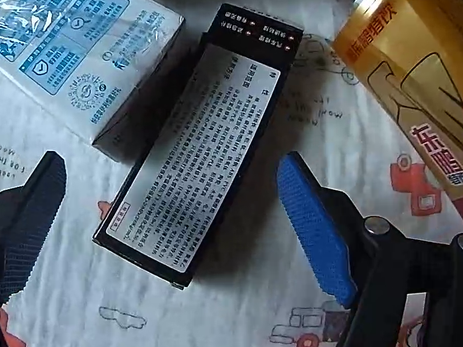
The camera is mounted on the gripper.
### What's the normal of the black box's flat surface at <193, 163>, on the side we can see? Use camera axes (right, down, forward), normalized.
(0.09, -0.11, -0.99)

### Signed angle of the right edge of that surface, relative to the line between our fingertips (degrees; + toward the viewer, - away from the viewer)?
5

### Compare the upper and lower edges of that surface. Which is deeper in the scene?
Upper

